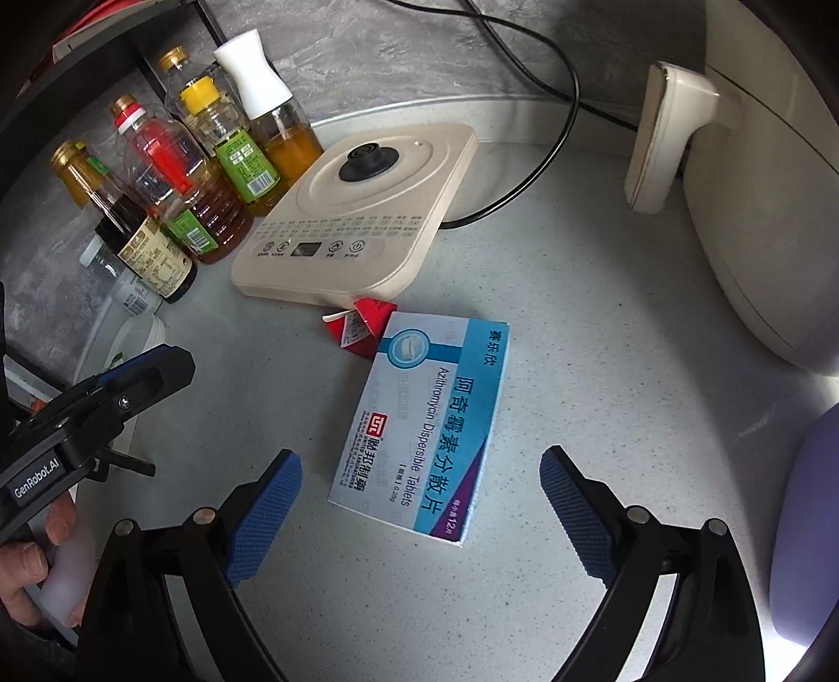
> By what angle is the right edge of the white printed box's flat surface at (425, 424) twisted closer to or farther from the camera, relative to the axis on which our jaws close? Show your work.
Normal (right, down, forward): (-0.25, -0.49, -0.84)
Line between the fingertips: (1.00, 0.00, 0.00)
Result: 15 degrees closer to the camera
